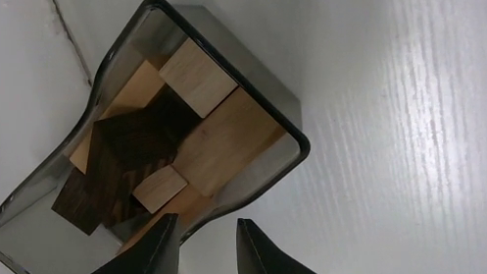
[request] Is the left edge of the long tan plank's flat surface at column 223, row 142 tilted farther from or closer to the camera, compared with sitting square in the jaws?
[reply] farther from the camera
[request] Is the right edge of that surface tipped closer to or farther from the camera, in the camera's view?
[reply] closer to the camera
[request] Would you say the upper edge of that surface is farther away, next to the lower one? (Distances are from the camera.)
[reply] no
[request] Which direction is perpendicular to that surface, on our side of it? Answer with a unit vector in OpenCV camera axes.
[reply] x=-0.10, y=0.28, z=-0.95
